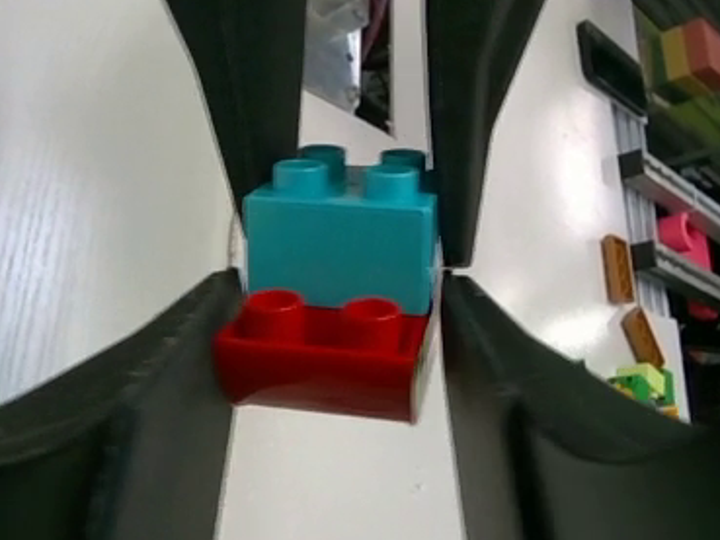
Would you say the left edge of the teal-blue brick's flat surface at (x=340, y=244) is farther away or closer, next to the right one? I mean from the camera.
farther away
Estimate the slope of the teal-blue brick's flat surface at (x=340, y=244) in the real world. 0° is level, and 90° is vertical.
64 degrees
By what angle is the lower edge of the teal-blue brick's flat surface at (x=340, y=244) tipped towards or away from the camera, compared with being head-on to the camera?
away from the camera by 17 degrees
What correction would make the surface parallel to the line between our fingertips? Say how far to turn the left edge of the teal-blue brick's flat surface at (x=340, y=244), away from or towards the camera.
turn it towards the camera by 10 degrees
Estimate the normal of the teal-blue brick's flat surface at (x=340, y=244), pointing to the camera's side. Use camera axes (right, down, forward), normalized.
(-0.18, 0.31, -0.93)
